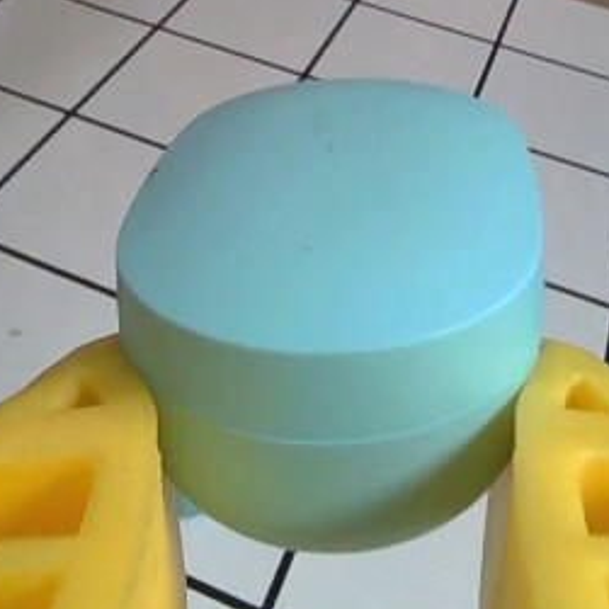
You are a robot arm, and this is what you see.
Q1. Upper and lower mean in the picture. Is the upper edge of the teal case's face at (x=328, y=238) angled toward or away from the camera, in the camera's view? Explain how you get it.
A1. Normal (right, down, forward): (-0.04, -0.72, -0.69)
Result: Away

